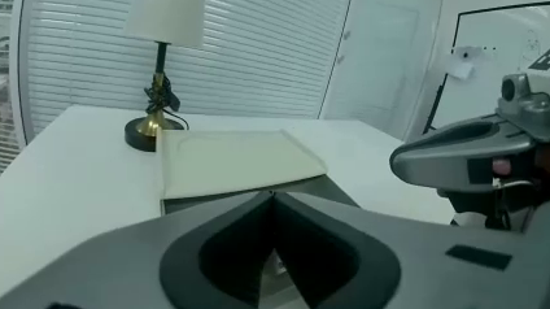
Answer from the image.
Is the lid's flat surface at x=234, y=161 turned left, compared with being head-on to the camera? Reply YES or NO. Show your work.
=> Normal (right, down, forward): x=0.25, y=-0.82, z=-0.51
Result: NO
